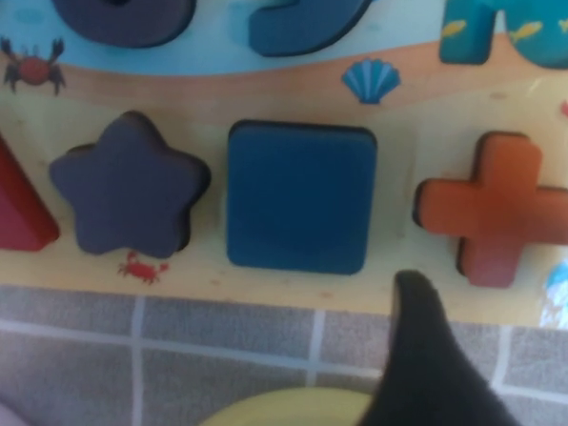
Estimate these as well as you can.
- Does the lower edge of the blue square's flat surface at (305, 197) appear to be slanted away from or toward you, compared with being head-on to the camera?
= away from me
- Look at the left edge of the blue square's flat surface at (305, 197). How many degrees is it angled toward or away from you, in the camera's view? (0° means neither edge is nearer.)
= away from me by 3°
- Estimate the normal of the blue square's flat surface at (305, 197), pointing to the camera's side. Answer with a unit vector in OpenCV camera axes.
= (-0.09, 0.28, -0.96)
